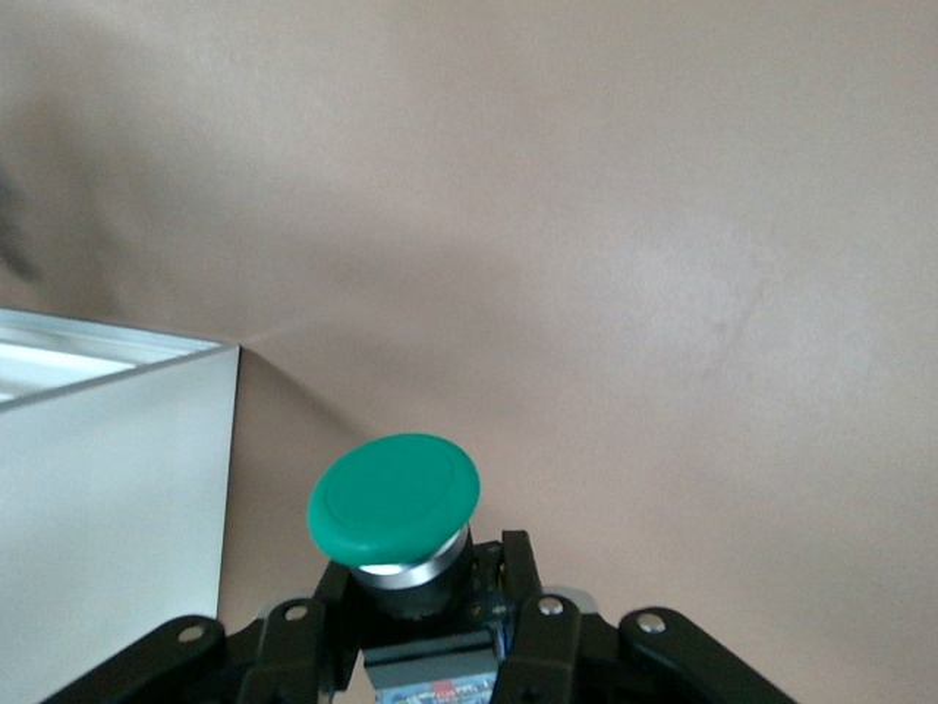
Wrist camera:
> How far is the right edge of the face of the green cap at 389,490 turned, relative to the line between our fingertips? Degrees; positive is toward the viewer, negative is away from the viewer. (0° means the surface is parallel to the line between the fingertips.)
6
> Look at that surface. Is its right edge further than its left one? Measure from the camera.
No
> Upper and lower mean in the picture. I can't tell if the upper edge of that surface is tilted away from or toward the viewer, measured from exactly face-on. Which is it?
Away
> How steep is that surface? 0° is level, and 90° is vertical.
68 degrees
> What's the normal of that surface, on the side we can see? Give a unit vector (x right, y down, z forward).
[-0.11, -0.86, -0.50]
